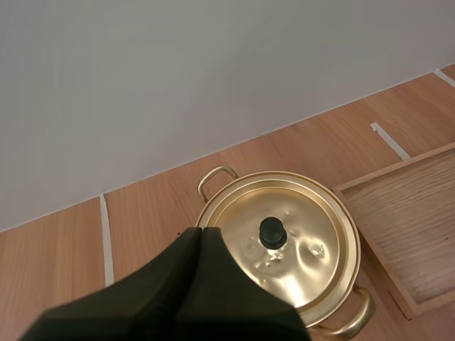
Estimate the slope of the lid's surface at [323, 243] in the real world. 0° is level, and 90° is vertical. 3 degrees
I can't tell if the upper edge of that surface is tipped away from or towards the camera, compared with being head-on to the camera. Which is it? away
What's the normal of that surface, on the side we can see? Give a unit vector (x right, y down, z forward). (-0.16, -0.58, -0.80)
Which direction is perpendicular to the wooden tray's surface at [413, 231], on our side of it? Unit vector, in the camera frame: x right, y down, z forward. (-0.18, -0.56, -0.80)
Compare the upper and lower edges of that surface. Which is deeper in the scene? upper
